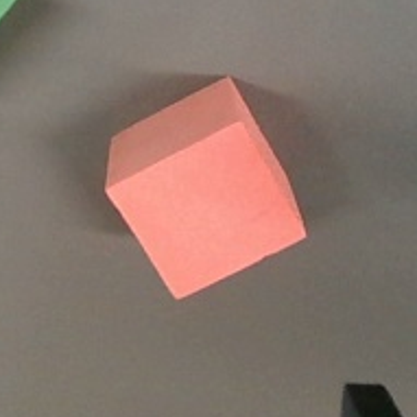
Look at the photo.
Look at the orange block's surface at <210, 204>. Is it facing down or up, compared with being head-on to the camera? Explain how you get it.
Normal (right, down, forward): (0.06, 0.45, -0.89)
Result: down
